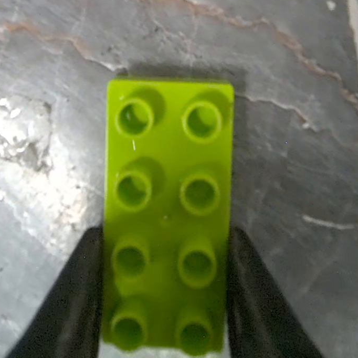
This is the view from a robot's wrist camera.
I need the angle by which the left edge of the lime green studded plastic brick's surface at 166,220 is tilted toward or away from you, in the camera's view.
3° away from me
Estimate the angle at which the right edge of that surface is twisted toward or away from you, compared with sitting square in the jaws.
3° toward me
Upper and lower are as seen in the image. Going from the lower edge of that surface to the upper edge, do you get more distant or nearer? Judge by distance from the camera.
nearer
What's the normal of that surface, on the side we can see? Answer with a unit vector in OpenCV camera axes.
x=-0.01, y=0.32, z=-0.95
